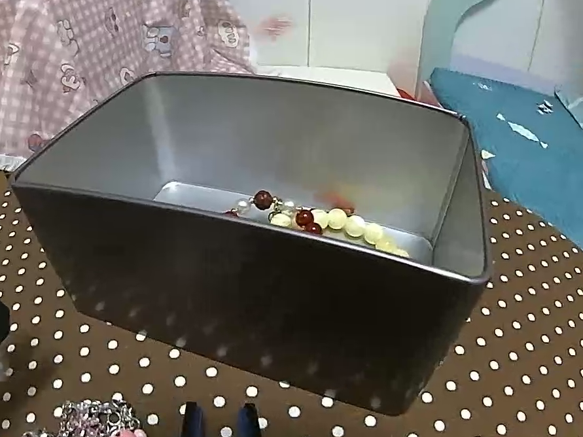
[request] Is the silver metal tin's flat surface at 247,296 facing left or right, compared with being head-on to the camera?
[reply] Left.
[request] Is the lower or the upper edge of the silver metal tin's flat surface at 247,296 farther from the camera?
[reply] The lower edge.
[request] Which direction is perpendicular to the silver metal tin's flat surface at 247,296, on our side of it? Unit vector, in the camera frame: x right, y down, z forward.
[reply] x=-0.29, y=0.60, z=-0.74
